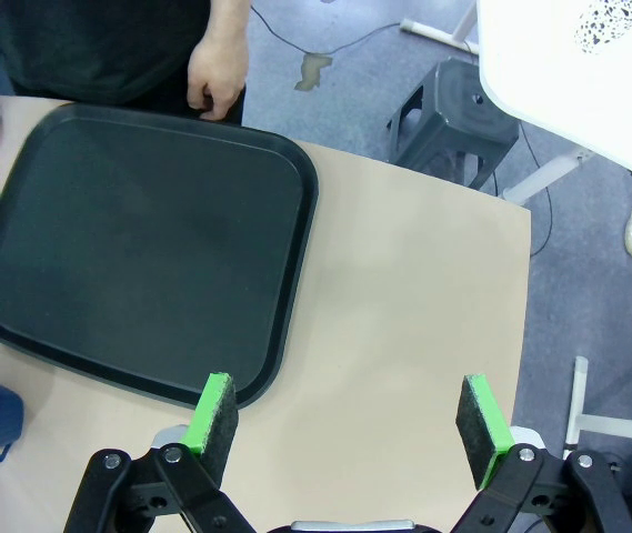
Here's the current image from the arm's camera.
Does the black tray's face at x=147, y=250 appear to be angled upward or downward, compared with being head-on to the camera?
Up

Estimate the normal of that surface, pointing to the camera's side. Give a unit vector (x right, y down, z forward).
x=0.10, y=-0.19, z=-0.98

